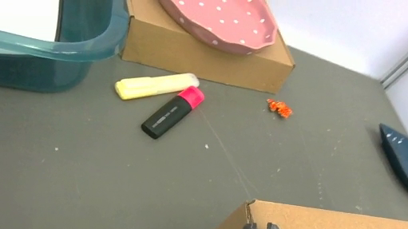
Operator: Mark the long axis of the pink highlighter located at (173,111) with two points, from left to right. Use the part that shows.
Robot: (146,134) and (200,89)
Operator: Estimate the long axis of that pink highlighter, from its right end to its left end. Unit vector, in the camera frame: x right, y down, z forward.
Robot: (-0.53, 0.49, -0.69)
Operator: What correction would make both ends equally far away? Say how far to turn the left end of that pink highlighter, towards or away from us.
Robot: Turn it away from us by 41 degrees.
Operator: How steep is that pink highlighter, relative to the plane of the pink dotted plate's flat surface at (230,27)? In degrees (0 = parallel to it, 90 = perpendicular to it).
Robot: 4 degrees.
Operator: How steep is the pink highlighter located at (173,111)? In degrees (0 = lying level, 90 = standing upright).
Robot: 3 degrees.
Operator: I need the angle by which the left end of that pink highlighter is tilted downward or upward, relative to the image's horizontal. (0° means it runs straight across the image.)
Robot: Downward by 39 degrees.
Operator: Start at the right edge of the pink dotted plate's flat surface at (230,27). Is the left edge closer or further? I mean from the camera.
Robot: Closer.
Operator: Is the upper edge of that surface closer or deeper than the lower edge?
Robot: Deeper.
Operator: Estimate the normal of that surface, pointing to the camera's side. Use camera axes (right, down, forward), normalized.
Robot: (0.39, -0.65, -0.65)
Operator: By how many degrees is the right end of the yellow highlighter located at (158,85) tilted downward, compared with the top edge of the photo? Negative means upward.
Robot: -8
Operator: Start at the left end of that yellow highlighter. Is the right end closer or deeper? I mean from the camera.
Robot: Deeper.
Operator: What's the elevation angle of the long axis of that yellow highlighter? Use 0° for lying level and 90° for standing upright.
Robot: 1 degree.
